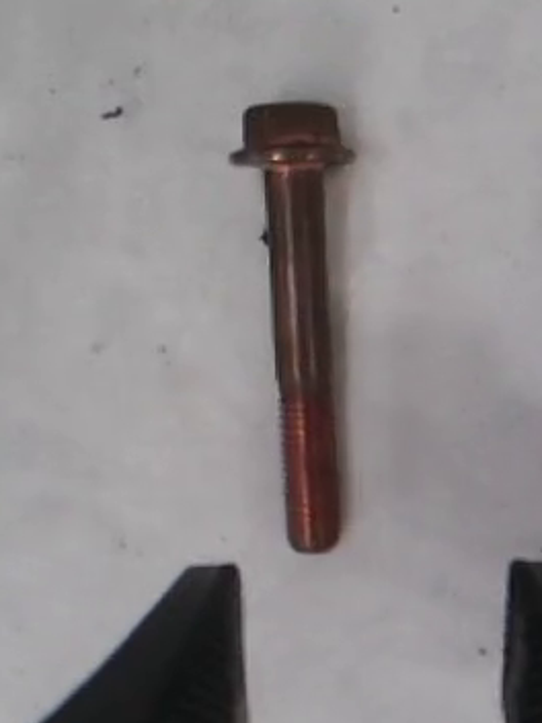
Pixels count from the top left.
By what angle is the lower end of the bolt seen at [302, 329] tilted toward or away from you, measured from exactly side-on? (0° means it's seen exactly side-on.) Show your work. Ends: lower [315, 552]; upper [289, 102]
Axis, upper to lower (right, down, forward): [0.06, 0.99, 0.13]
Result: 6° away
